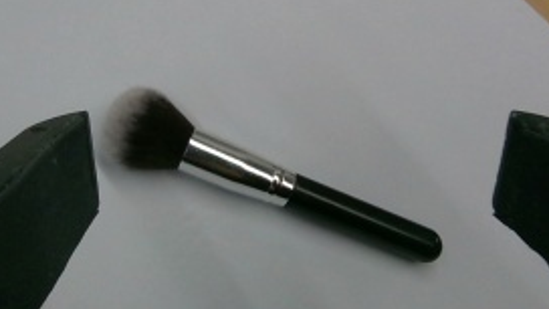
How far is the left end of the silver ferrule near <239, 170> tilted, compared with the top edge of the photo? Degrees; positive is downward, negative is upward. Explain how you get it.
Ends: left <186, 149>; right <292, 191>
Result: -21

